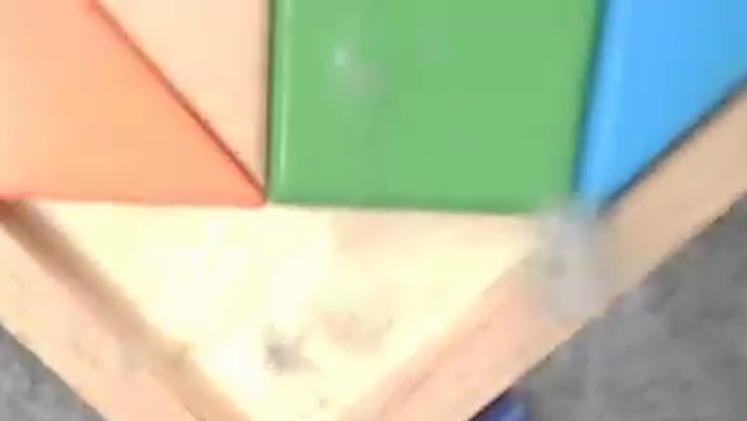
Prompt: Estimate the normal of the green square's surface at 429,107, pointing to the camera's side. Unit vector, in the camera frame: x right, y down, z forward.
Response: [0.14, 0.12, -0.98]

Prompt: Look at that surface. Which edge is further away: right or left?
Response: Right.

